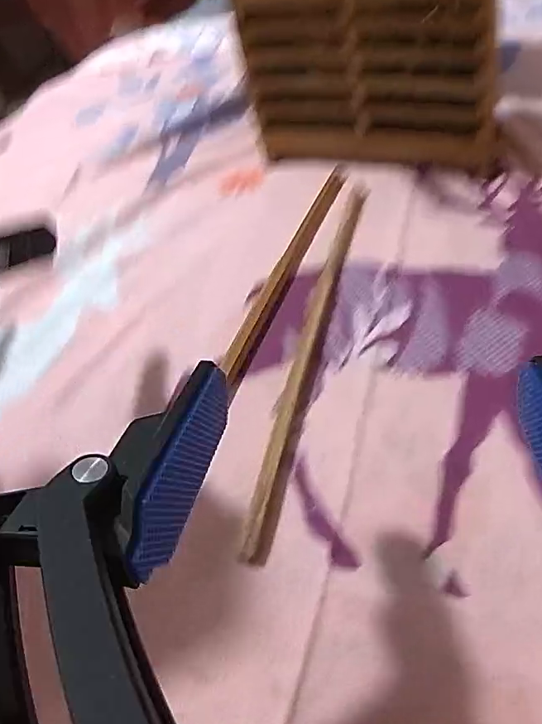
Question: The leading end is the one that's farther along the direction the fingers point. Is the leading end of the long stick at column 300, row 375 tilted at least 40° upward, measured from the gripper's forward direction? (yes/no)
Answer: No.

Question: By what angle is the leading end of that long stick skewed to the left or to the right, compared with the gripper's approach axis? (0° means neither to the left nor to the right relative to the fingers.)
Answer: 10° to the right.

